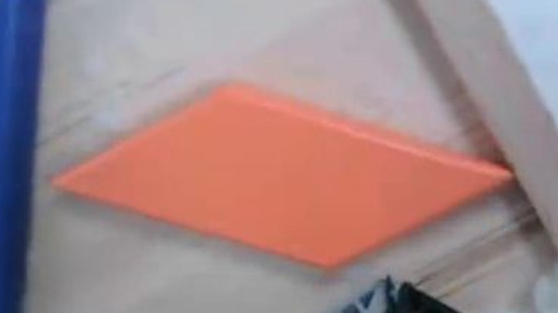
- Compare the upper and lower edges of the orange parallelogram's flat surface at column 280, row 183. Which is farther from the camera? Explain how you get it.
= Normal (right, down, forward): (-0.24, 0.18, -0.95)
Result: The lower edge
